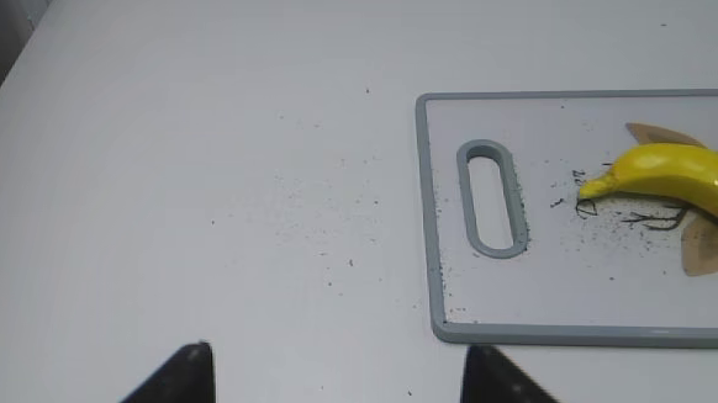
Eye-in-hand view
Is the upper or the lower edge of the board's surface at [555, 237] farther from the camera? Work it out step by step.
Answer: Normal (right, down, forward): (-0.01, -0.66, -0.75)
Result: the upper edge
